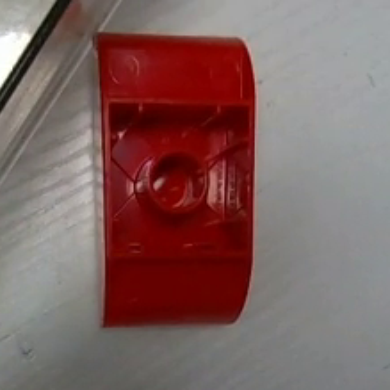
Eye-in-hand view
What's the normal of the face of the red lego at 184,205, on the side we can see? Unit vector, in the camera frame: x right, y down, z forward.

x=0.20, y=-0.13, z=-0.97

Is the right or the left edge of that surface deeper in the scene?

the right edge

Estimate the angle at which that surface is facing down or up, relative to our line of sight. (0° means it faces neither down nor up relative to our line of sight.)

up by 7 degrees

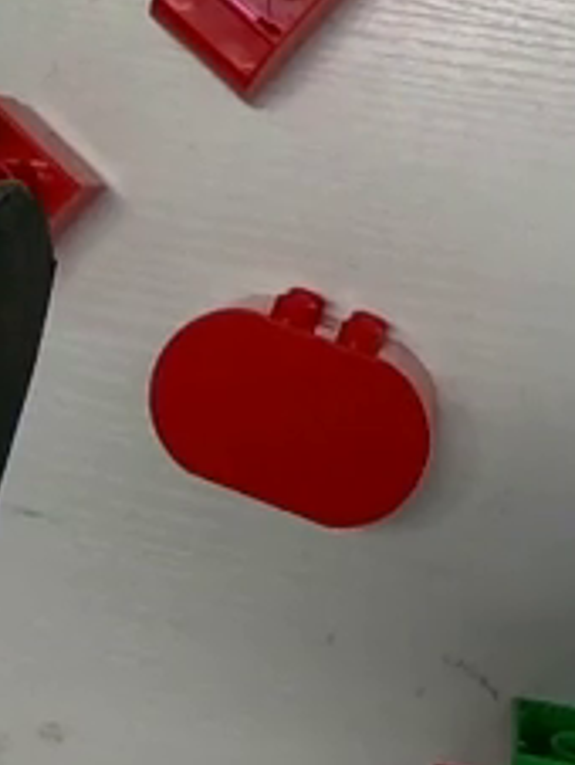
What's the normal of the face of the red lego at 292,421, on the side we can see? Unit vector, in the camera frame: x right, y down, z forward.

x=-0.16, y=0.17, z=-0.97

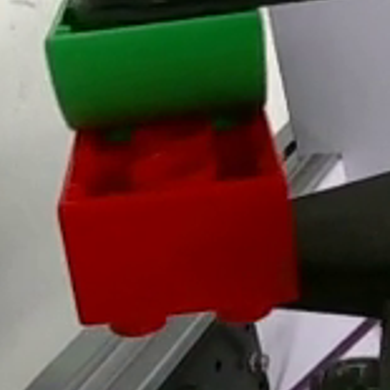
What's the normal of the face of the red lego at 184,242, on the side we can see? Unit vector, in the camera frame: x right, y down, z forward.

x=0.06, y=0.44, z=-0.90

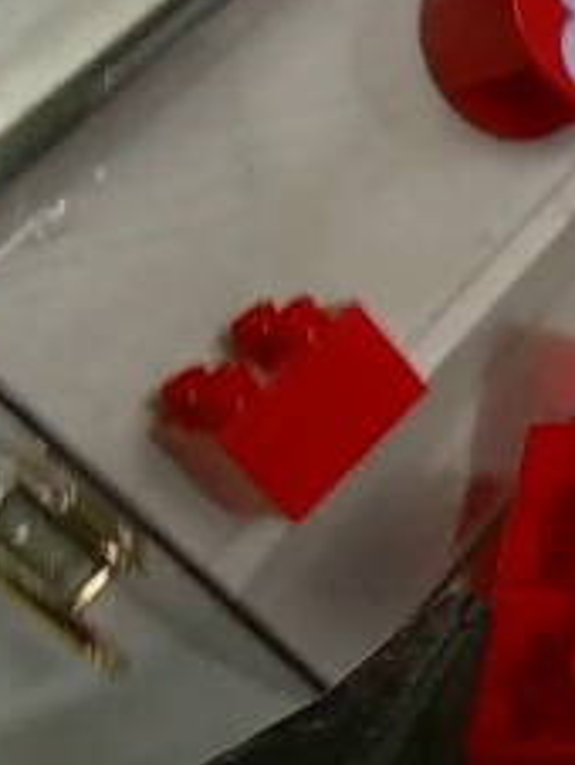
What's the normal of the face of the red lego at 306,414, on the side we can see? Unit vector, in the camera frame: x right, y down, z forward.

x=0.35, y=-0.01, z=-0.94

